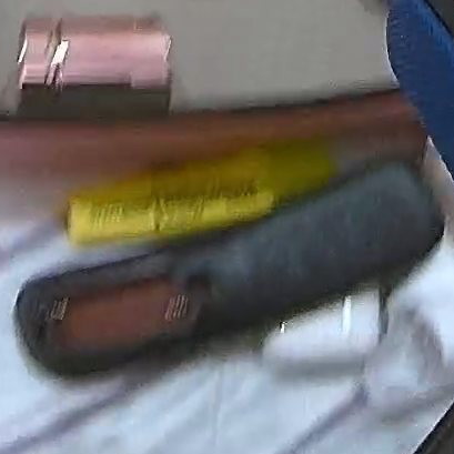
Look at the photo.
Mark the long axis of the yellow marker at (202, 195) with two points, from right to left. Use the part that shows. (336, 157) and (65, 223)
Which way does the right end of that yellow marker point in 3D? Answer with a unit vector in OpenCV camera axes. (0.94, -0.25, 0.24)
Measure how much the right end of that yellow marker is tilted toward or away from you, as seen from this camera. away from me by 13°
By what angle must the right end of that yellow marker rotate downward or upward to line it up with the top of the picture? turn it downward by 14°
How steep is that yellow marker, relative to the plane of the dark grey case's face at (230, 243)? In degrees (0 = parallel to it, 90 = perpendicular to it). 8°
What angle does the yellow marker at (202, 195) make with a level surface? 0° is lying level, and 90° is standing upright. 0°
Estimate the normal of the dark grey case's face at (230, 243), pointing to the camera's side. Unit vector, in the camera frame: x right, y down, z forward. (0.05, -0.19, -0.98)
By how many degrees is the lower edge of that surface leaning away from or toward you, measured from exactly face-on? toward me by 10°
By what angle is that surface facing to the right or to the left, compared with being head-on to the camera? to the right by 3°
